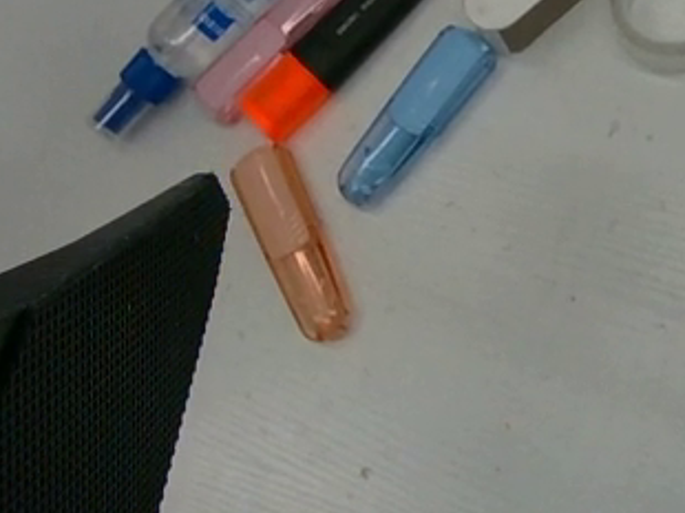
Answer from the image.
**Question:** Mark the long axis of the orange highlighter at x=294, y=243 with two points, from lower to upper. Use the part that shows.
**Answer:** x=334, y=339 and x=254, y=148

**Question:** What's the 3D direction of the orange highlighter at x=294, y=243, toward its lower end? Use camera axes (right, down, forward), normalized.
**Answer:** x=0.40, y=0.88, z=-0.25

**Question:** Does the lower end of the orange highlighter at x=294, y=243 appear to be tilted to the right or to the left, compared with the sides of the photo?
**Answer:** Right.

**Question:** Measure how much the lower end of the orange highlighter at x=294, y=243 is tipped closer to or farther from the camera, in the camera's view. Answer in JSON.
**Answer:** {"direction": "closer", "degrees": 17}

